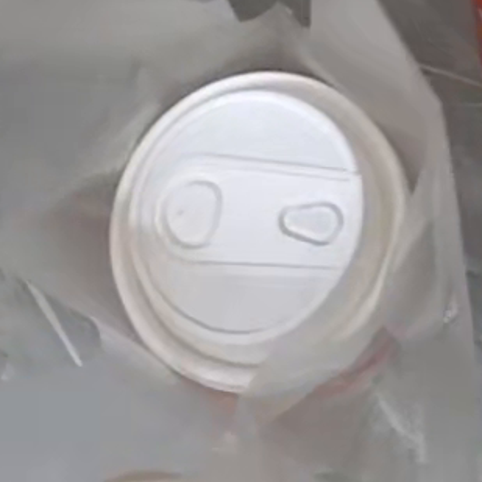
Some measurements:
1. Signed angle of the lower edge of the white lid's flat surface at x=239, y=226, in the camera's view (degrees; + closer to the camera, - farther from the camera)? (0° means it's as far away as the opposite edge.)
13
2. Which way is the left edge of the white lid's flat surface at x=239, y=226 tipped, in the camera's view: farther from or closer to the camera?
farther from the camera
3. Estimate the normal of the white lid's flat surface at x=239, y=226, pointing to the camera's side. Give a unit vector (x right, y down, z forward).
[-0.20, -0.22, -0.96]
